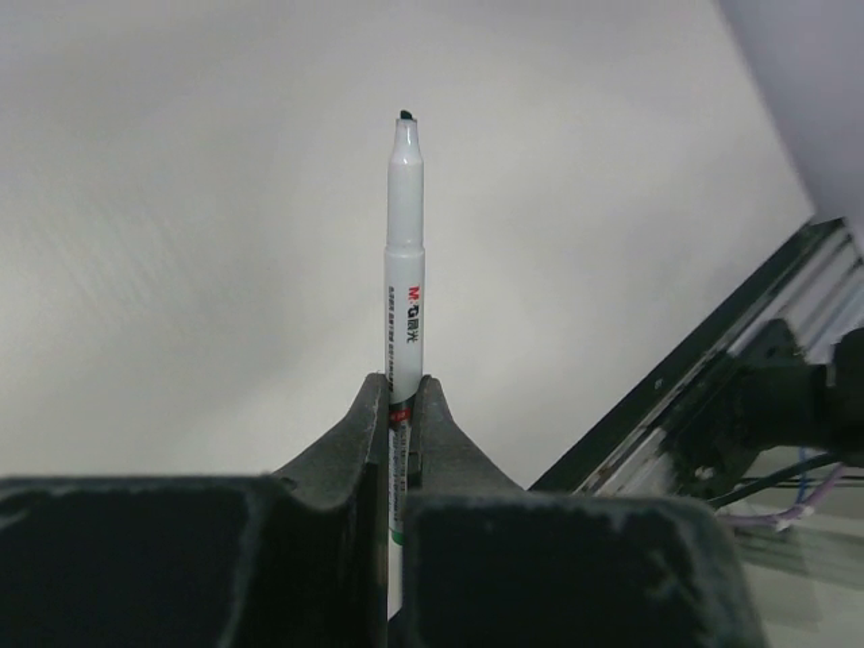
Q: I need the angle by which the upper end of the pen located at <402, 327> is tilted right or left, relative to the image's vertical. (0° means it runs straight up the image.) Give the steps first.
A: Ends: upper <408, 111>; lower <396, 543>
Result: right by 2°
